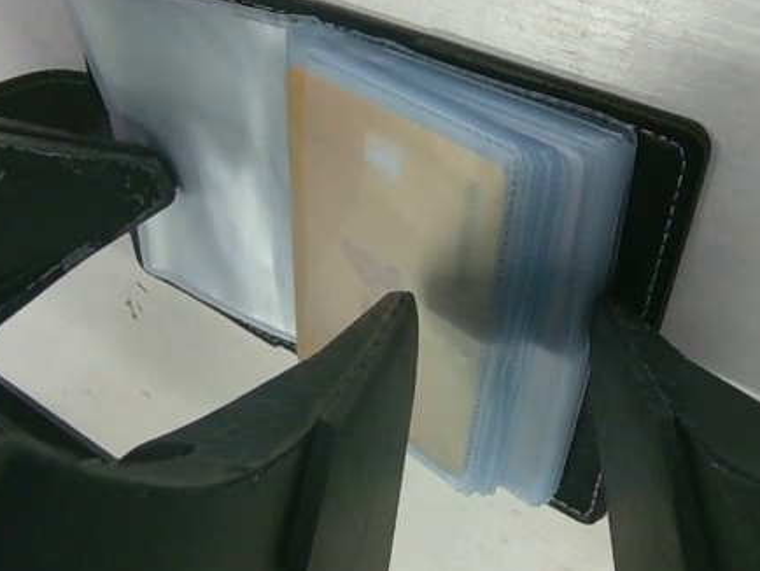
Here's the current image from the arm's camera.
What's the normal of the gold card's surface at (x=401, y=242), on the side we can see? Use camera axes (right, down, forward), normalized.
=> (-0.69, 0.43, -0.59)
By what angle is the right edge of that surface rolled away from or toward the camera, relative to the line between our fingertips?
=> 35° toward the camera.
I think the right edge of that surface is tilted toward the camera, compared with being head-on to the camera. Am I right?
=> Yes.
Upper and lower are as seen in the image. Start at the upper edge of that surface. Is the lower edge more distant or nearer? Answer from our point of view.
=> More distant.
